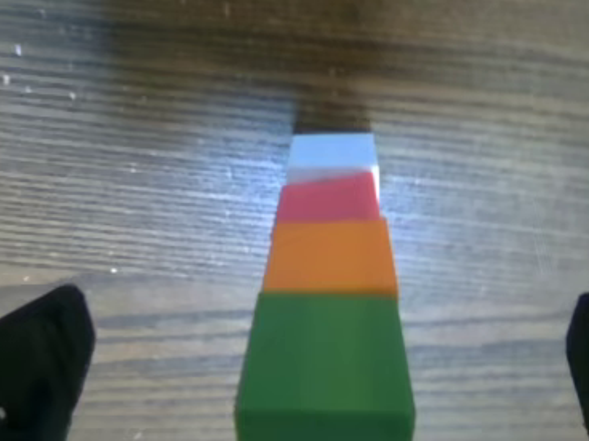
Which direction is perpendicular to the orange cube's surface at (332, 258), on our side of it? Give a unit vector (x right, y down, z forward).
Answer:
[-0.06, -0.86, -0.51]
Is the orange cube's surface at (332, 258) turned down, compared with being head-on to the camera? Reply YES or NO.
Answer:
NO
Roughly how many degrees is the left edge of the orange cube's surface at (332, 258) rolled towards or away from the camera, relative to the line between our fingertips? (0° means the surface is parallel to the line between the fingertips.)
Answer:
3 degrees away
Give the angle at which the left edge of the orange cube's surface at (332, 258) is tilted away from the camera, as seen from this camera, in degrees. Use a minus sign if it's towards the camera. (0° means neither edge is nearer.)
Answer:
2
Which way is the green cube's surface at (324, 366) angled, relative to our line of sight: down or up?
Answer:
up
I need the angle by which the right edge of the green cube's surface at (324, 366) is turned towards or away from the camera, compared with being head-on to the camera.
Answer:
1 degree towards
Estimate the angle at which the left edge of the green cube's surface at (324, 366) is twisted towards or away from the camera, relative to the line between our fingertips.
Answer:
1 degree away
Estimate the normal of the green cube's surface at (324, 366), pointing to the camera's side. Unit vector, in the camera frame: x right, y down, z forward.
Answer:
[-0.03, -0.85, -0.52]
